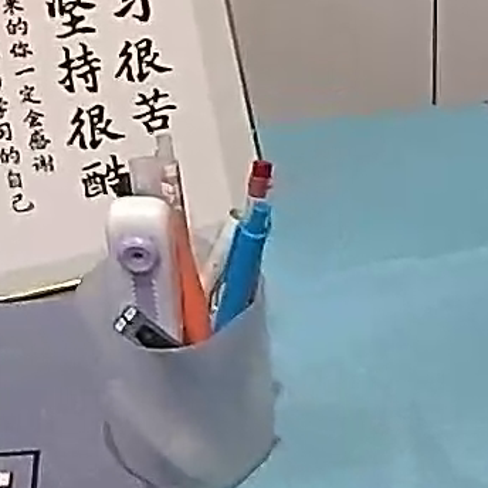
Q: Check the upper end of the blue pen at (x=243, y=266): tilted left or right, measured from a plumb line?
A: Right
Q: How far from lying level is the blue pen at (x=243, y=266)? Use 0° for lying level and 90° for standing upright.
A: 72 degrees
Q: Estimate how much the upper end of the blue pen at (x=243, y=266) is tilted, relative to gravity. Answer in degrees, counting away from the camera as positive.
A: 0
